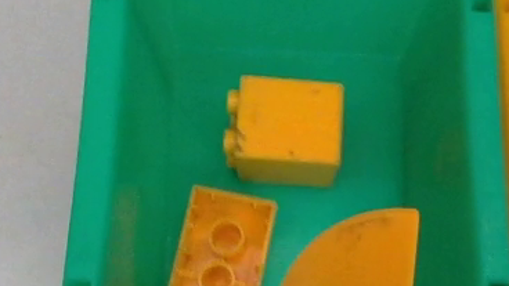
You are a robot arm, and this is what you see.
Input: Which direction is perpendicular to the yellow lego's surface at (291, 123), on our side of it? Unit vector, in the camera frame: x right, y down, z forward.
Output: (-0.05, -0.33, -0.94)
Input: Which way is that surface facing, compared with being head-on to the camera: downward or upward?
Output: up
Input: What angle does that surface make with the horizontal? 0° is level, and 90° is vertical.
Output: 2 degrees
